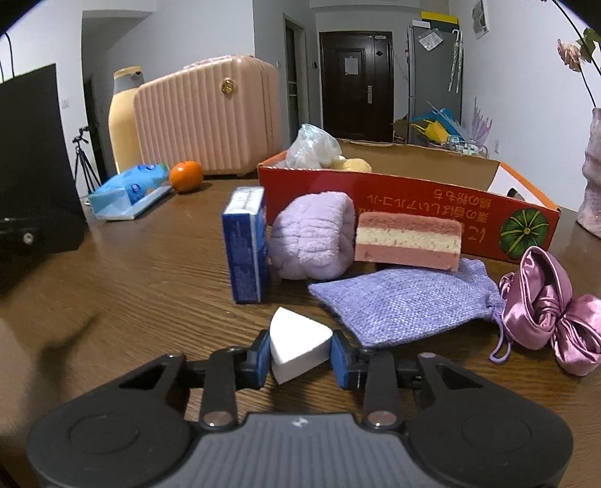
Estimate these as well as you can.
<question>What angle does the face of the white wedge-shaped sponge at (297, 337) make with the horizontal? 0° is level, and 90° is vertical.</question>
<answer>9 degrees</answer>
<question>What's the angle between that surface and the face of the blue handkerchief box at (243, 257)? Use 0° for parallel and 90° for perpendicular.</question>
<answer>81 degrees</answer>
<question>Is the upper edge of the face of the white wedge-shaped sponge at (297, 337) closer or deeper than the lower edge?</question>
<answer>deeper</answer>
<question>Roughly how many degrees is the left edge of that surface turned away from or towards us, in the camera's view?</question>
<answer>0 degrees</answer>
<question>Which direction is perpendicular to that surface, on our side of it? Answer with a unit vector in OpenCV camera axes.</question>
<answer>x=0.01, y=-0.79, z=-0.61</answer>
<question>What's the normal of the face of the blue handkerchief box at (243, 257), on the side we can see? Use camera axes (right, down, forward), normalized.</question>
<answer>x=-0.07, y=0.48, z=-0.87</answer>
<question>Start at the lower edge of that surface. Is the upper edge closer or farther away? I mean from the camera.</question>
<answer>closer</answer>
